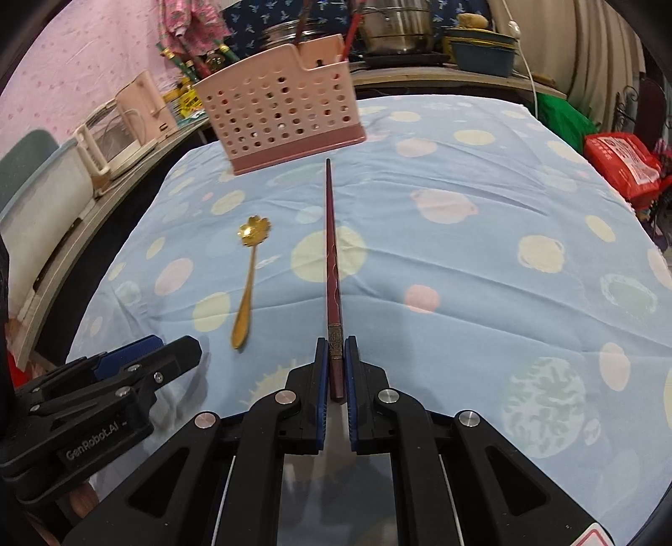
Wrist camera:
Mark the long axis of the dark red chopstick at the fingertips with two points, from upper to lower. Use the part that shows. (328, 158) and (337, 402)
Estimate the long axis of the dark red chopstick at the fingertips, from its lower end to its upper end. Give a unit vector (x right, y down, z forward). [-0.04, -0.75, 0.66]
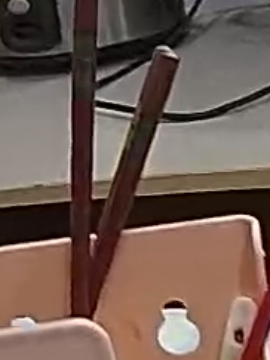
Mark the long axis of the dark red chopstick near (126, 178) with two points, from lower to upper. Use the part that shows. (86, 309) and (169, 47)
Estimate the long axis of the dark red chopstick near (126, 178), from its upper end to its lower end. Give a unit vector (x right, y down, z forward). [-0.29, 0.94, 0.19]
